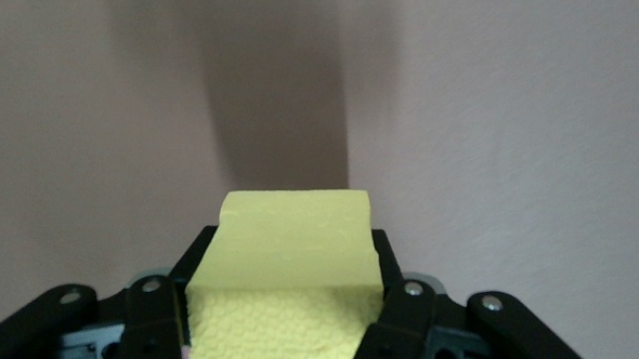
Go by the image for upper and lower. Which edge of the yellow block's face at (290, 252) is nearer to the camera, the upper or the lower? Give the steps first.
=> Normal (right, down, forward): (-0.01, -0.93, -0.37)
Result: The lower edge.
